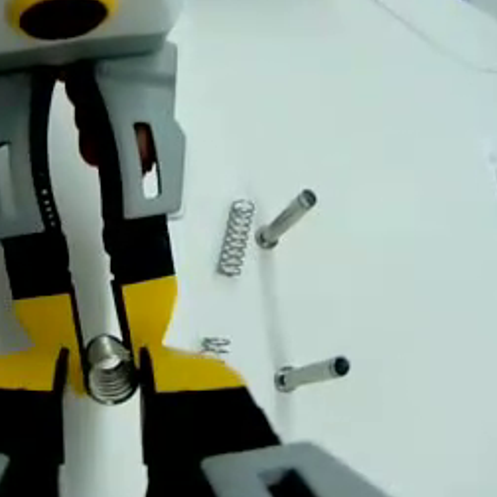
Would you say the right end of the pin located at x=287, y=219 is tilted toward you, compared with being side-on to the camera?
yes
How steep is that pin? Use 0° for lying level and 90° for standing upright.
90°
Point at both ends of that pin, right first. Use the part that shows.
x=314, y=192 and x=259, y=245
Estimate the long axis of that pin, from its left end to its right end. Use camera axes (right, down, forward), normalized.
x=0.40, y=-0.37, z=-0.84
